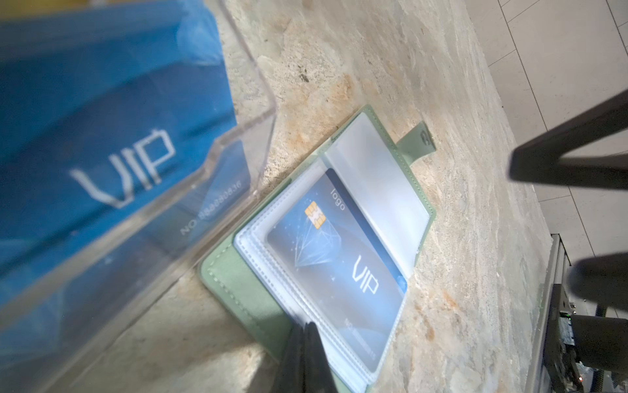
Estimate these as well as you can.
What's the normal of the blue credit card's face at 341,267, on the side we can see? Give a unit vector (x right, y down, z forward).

[0.59, -0.24, -0.77]

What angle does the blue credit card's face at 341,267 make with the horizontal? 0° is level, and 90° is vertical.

2 degrees

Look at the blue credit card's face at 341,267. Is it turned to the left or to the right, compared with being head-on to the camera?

right

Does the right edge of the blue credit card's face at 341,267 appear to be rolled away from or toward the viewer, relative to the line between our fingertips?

away

